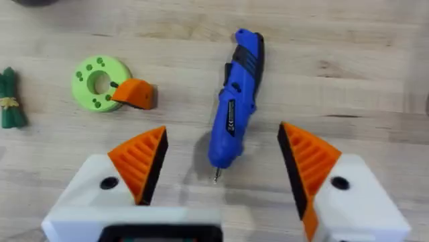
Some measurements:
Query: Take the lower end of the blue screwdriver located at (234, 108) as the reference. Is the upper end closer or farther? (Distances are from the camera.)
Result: Farther.
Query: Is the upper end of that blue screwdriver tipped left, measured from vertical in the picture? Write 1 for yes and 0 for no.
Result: 0
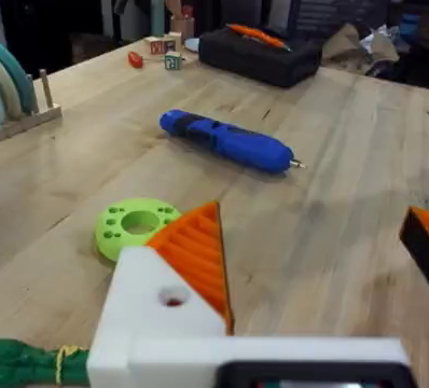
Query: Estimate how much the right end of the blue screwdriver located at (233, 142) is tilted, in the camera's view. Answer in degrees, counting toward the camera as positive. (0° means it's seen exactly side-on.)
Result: 27
